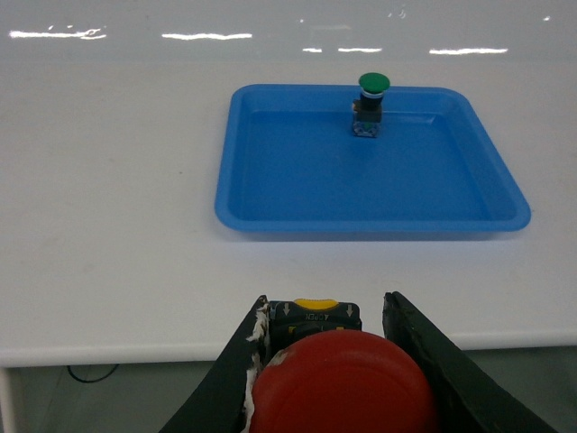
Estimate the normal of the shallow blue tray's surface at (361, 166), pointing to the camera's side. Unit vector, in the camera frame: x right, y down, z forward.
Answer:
[0.01, -0.64, -0.77]
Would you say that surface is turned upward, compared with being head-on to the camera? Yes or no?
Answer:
yes
